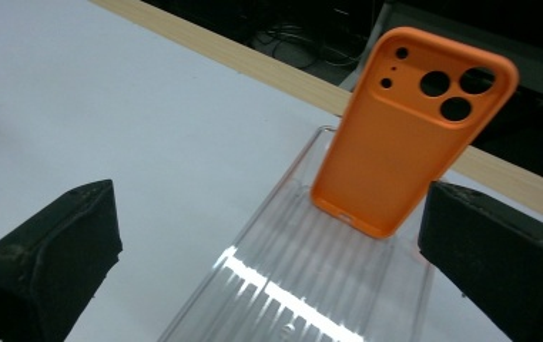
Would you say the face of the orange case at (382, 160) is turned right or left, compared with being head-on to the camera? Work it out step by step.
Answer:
Normal (right, down, forward): (-0.44, 0.54, -0.72)
Result: left
